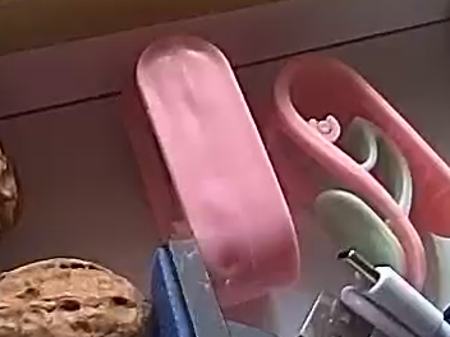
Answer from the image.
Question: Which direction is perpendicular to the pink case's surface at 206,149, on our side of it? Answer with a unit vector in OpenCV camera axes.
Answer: [0.28, -0.39, -0.88]

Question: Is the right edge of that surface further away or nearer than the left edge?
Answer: Further away

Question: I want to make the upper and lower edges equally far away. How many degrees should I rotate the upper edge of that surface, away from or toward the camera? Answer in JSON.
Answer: {"turn": "toward", "degrees": 25}

